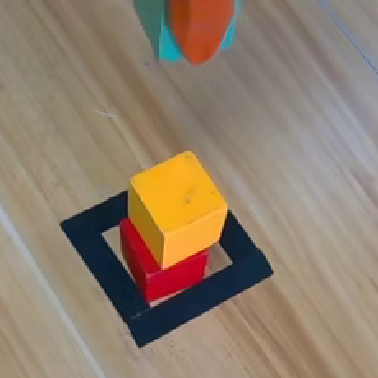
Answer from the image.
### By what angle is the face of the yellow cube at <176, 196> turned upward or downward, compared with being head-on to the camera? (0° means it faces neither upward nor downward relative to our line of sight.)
up by 33 degrees

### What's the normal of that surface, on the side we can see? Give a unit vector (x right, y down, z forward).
(0.08, -0.55, -0.83)

